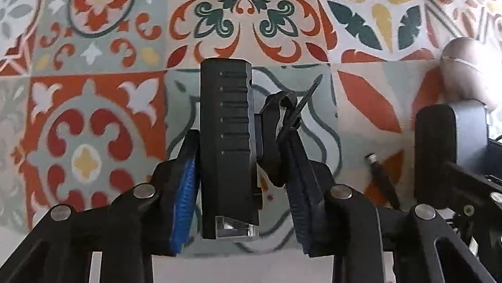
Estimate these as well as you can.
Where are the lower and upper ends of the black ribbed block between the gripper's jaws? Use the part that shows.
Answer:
(232, 240) and (225, 57)
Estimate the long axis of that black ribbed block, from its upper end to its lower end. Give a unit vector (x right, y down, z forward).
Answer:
[0.05, 0.99, -0.11]
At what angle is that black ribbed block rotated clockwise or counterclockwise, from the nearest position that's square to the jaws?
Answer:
3° counterclockwise
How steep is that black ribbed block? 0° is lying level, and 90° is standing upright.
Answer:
3°
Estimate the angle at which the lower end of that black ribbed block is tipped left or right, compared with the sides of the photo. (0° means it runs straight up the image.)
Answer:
2° right
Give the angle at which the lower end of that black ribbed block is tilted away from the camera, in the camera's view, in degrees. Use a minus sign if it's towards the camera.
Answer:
-6
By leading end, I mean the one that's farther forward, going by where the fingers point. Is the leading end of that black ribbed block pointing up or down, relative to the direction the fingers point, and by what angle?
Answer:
53° up
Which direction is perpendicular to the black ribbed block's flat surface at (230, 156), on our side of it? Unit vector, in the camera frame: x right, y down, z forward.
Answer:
[0.17, -0.13, -0.98]
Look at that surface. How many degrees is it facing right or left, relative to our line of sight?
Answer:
6° right
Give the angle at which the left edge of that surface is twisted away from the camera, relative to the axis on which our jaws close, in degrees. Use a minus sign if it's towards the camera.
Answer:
-7
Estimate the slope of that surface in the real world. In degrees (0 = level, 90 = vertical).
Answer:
6°
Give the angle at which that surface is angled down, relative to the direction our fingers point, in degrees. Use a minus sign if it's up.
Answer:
-37
